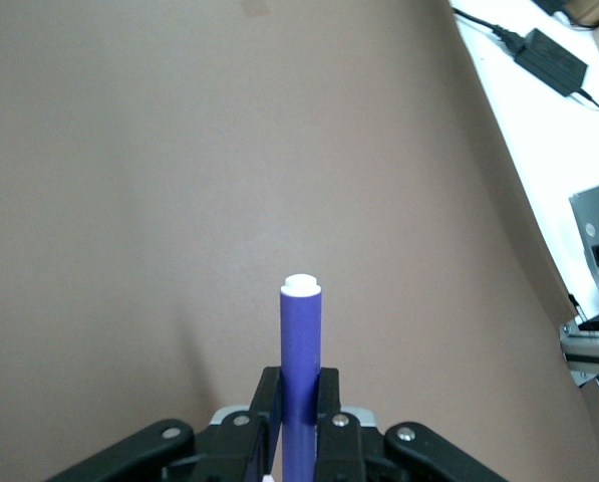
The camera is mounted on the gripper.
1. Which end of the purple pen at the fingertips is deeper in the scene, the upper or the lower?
The lower end
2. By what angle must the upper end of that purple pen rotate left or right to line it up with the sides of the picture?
0 degrees
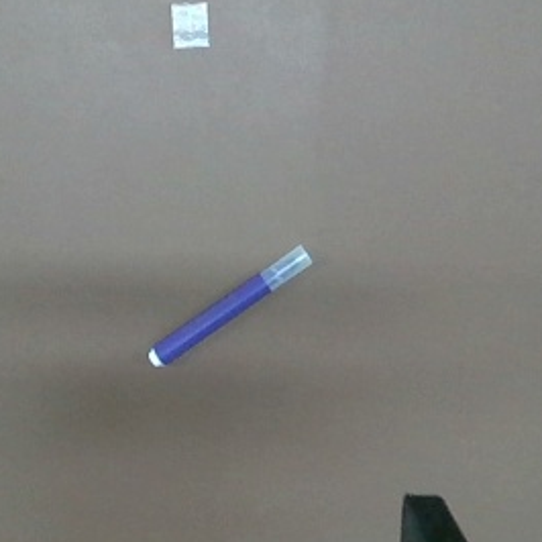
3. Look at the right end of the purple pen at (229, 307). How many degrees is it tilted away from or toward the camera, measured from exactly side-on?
4 degrees toward the camera
